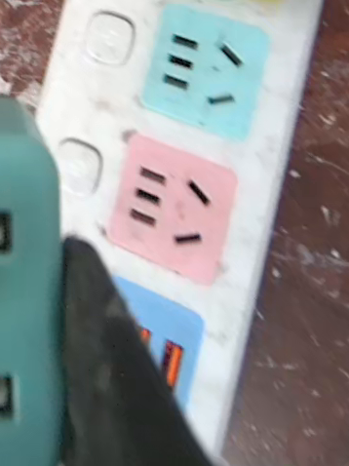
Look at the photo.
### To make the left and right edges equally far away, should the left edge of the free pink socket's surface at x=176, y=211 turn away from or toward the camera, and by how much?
turn it 3 degrees toward the camera

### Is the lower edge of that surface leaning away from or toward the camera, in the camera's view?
away

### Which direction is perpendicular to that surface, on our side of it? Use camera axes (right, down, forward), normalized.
[-0.07, 0.21, -0.97]

